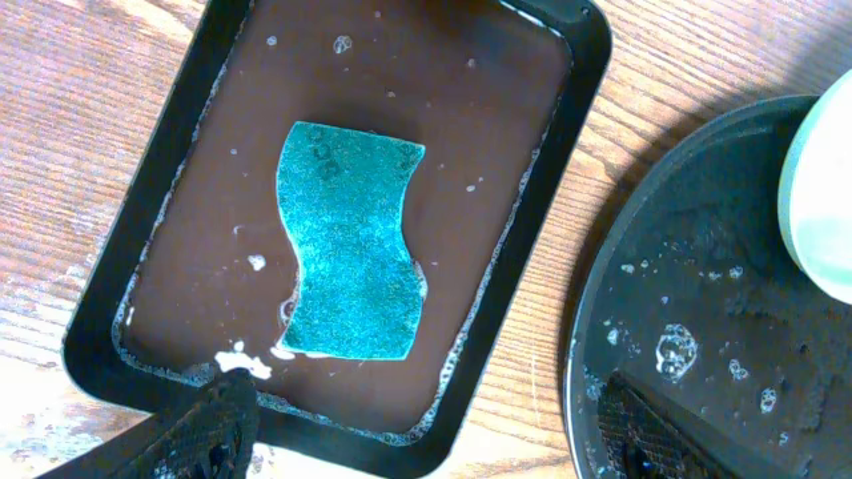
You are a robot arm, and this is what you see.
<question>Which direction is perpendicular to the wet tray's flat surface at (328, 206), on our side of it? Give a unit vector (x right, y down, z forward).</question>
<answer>(0.21, 0.06, -0.98)</answer>
